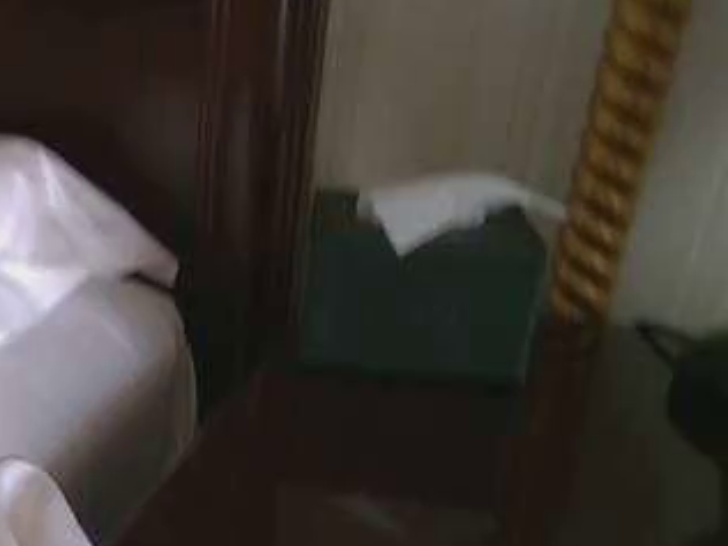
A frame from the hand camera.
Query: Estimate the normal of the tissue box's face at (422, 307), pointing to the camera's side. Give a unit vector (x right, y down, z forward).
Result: x=0.05, y=0.35, z=-0.94
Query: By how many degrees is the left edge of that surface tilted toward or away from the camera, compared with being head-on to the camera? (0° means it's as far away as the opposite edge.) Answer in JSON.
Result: {"direction": "toward", "degrees": 6}
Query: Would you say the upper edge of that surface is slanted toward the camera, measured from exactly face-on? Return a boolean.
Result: True
